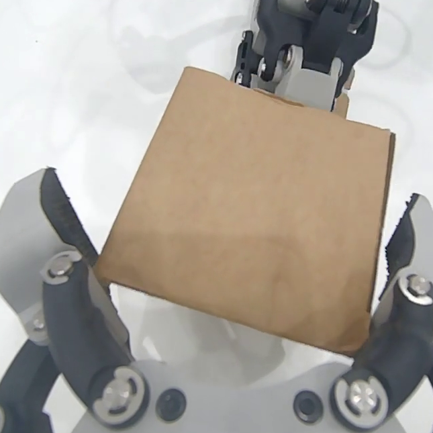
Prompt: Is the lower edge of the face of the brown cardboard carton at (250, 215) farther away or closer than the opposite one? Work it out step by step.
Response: Normal (right, down, forward): (0.02, -0.31, -0.95)
Result: closer

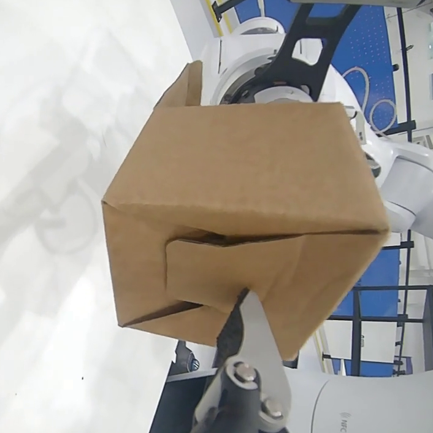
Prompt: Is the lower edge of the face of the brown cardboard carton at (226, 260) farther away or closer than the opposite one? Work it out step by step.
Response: Normal (right, down, forward): (-0.05, 0.63, -0.77)
Result: farther away

